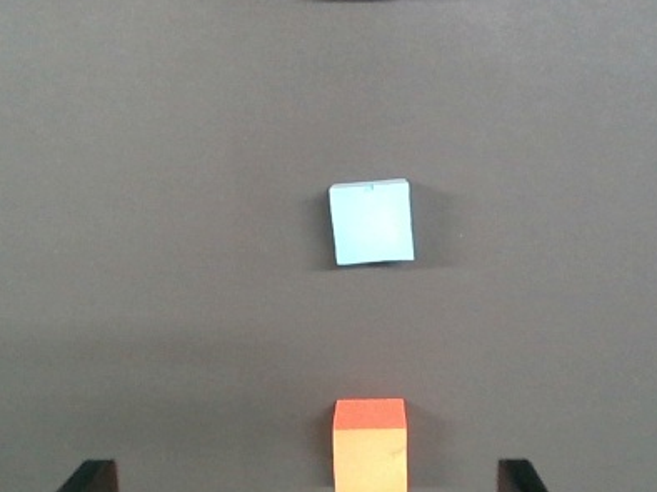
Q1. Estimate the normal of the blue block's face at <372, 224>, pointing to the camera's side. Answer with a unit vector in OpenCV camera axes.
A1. (-0.05, 0.17, -0.98)

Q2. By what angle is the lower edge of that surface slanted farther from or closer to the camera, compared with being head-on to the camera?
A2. farther from the camera by 8 degrees

